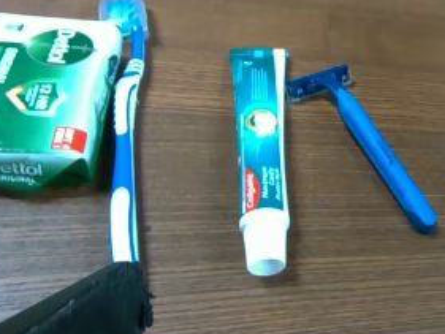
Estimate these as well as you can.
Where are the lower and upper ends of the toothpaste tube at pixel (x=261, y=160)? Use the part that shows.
(x=263, y=276) and (x=260, y=48)

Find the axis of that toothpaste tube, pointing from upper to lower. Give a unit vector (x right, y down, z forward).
[-0.03, 0.79, -0.62]

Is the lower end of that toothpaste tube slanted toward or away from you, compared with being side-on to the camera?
toward

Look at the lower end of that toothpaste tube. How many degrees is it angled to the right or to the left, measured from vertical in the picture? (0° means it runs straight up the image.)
right by 1 deg

